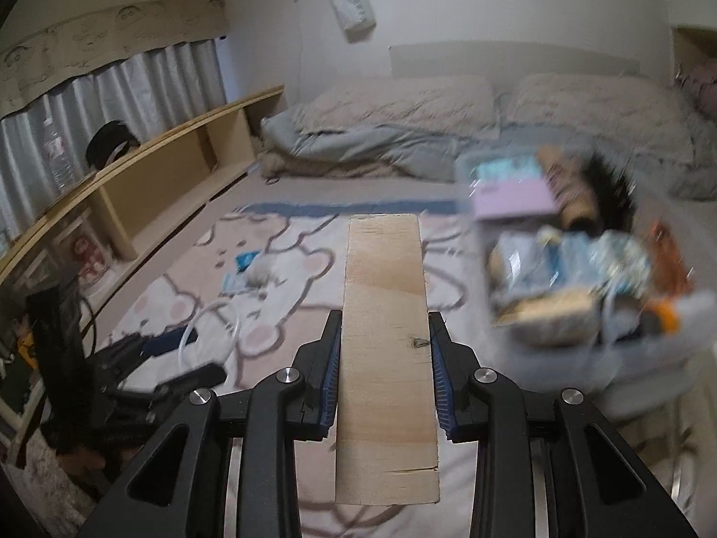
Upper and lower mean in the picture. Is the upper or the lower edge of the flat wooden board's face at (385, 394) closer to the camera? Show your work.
Normal (right, down, forward): (-0.12, -0.64, -0.76)
Result: The lower edge.

